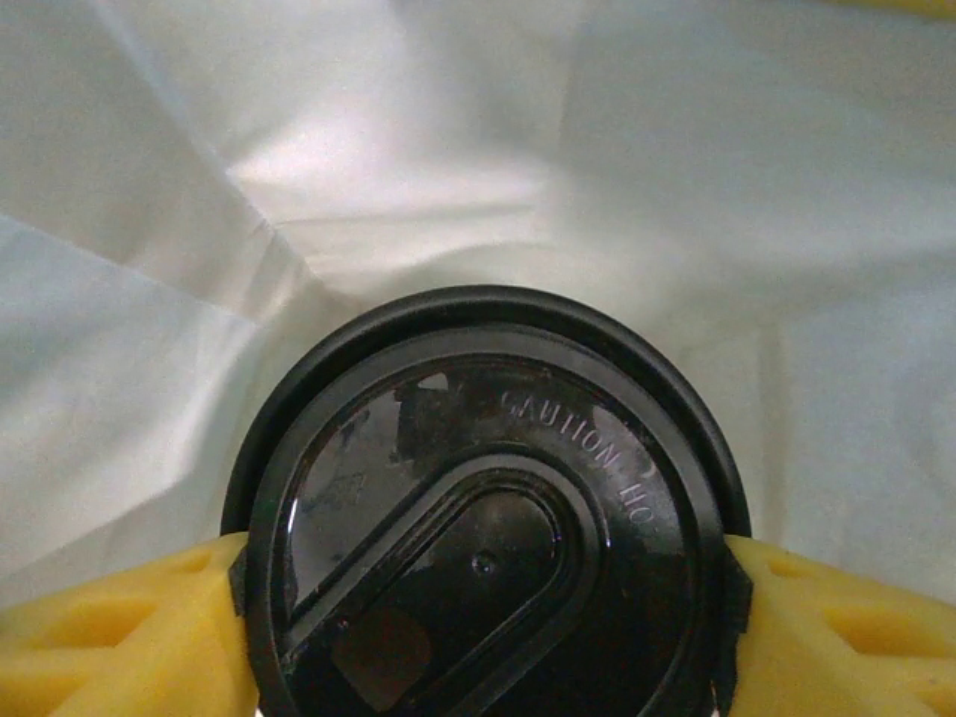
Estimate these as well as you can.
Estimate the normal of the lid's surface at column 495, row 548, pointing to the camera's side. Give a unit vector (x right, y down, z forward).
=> [0.06, -0.09, -0.99]
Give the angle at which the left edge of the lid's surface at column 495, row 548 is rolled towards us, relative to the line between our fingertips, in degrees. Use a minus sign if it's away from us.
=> 5
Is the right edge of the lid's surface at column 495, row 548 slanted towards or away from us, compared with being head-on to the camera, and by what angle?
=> away from us by 5°
